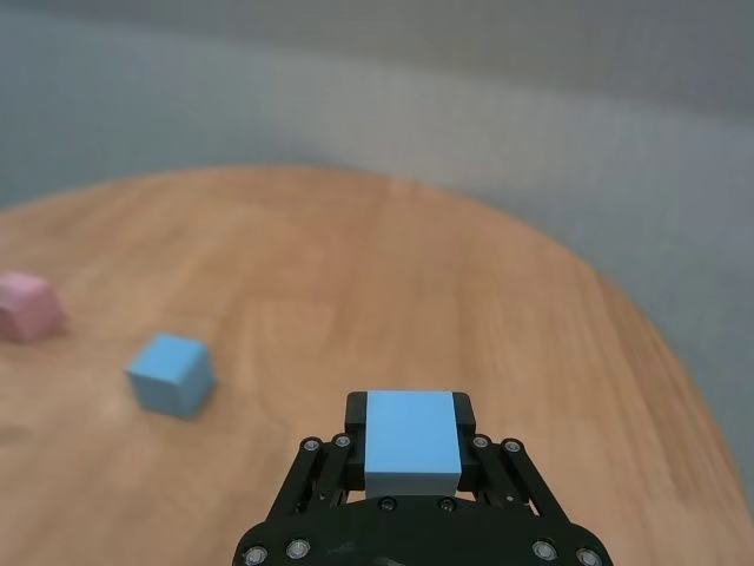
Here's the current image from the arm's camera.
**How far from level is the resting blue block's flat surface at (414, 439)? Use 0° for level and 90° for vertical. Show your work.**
Normal (right, down, forward): x=0.01, y=-0.75, z=-0.66
Up: x=0.04, y=-0.81, z=-0.59
Result: 6°

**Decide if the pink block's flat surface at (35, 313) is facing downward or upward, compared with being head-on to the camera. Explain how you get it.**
Normal (right, down, forward): x=0.95, y=0.22, z=-0.22
Result: downward

